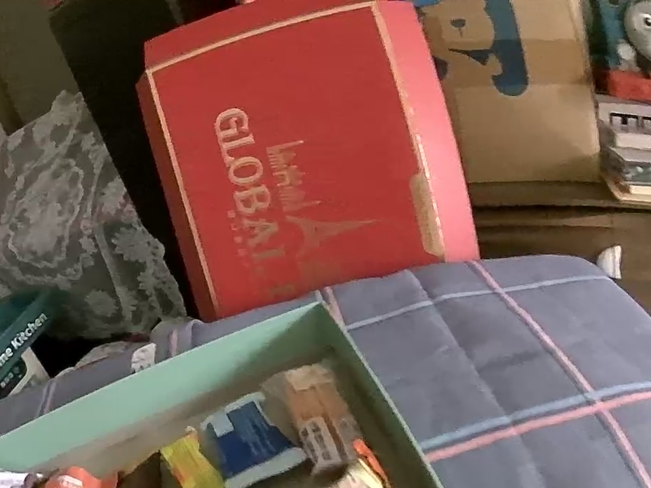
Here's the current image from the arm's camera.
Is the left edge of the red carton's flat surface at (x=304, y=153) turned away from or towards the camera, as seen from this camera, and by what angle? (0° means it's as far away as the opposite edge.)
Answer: 10 degrees away.
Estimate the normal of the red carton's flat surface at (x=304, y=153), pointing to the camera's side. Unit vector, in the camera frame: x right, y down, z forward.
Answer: x=-0.14, y=0.11, z=-0.98
